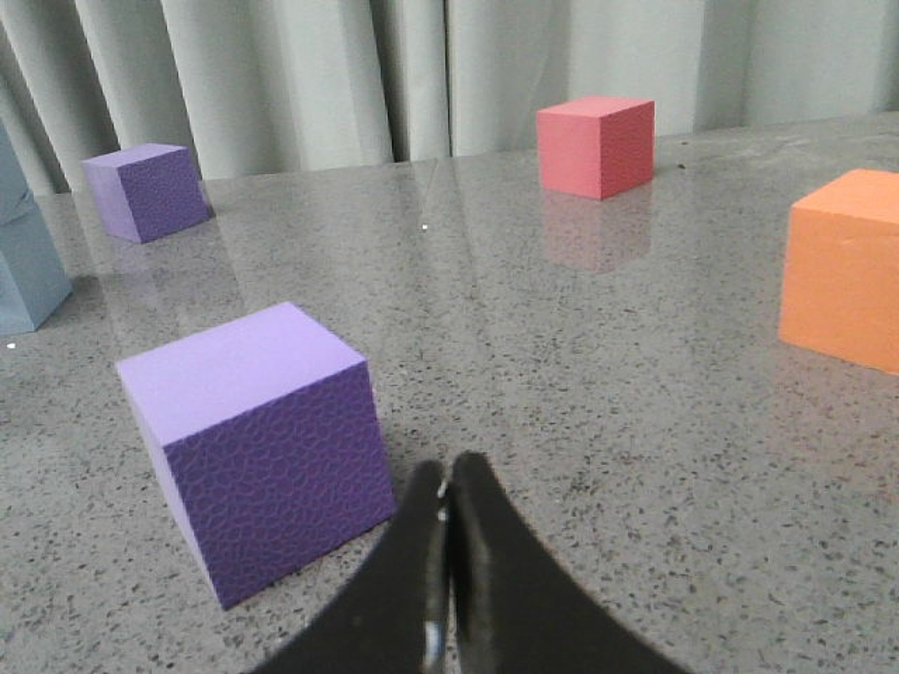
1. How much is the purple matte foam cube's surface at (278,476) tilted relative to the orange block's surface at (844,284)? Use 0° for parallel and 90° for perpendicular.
84 deg
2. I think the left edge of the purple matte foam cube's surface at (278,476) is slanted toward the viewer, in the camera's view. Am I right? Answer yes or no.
yes
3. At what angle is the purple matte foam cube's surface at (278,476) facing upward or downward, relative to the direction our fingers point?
down by 3 deg
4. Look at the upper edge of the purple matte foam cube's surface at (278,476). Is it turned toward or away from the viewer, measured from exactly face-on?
toward
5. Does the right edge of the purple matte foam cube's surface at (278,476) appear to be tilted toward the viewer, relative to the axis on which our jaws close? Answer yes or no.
no
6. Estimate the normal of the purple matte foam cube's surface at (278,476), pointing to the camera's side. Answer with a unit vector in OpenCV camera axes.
(0.57, 0.33, -0.76)
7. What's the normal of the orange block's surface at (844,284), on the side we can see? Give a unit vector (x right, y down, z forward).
(-0.76, 0.39, -0.53)
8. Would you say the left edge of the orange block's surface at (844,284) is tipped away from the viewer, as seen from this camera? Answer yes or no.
yes
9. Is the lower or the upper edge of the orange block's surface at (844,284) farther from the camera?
lower
